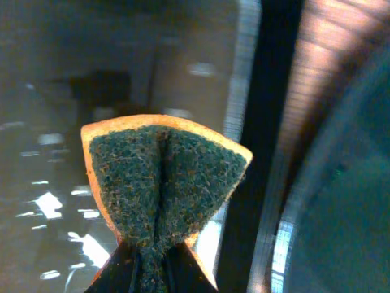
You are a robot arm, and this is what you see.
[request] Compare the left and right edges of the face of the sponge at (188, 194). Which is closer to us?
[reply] left
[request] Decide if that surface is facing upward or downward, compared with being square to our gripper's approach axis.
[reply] up
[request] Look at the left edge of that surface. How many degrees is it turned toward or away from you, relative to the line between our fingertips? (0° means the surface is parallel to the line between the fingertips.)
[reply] toward by 6 deg
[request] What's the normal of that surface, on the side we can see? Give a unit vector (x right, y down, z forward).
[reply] (0.26, -0.28, -0.93)
